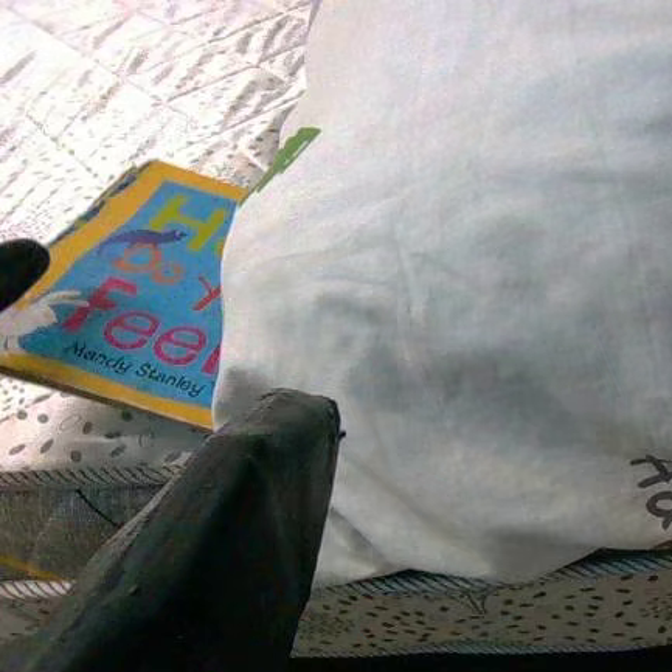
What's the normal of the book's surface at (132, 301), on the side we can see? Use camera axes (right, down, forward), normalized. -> [-0.11, -0.58, -0.80]
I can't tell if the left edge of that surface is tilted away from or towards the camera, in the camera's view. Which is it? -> Away
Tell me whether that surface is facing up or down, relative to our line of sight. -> Up
